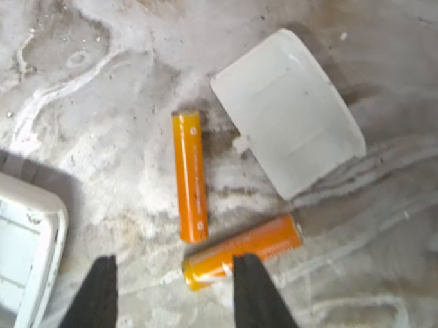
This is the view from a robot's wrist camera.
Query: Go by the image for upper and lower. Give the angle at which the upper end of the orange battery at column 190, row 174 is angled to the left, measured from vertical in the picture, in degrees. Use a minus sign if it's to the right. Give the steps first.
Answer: Ends: upper column 185, row 111; lower column 196, row 243
Result: 5
